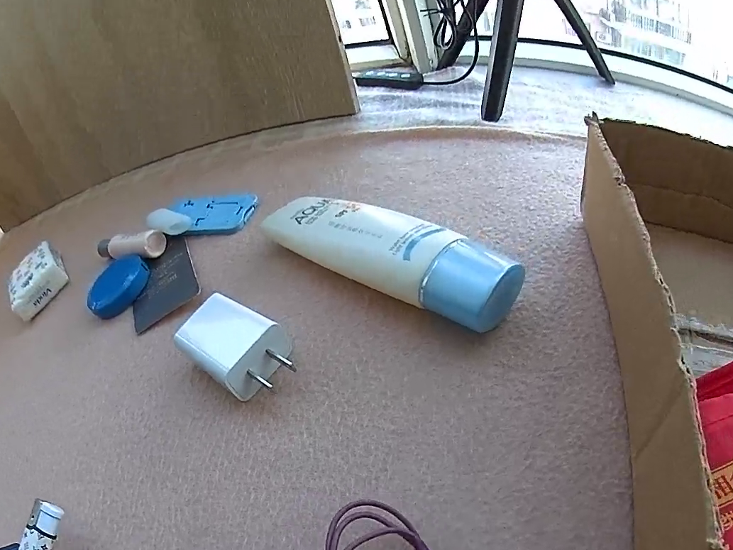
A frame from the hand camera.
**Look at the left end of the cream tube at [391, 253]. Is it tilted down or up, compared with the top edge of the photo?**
Up.

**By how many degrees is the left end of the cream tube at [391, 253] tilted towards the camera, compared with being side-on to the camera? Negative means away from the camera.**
-38

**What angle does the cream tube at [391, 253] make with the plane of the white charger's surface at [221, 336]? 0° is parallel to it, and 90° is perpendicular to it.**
1°.

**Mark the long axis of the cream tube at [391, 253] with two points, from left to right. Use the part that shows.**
[264, 211] and [513, 307]

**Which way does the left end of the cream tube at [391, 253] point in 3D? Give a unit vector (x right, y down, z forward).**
(-0.74, -0.32, 0.59)

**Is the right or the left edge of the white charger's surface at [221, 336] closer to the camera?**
The right edge.

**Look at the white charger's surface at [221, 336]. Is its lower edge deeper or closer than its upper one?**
Closer.

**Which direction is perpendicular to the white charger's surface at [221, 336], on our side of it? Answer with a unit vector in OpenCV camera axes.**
(-0.22, -0.70, -0.68)

